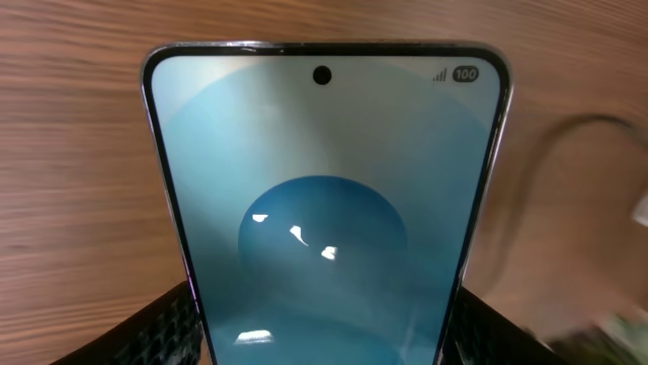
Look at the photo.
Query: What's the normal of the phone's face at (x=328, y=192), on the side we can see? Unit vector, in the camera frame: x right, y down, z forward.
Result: x=-0.02, y=0.41, z=-0.91
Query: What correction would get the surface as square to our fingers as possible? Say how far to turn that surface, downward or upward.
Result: Turn it 2 degrees down
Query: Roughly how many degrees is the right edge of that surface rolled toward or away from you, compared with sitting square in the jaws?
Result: 1 degree toward
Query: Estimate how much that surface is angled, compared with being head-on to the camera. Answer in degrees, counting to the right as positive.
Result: 0
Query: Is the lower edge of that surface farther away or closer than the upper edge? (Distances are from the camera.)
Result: Farther away
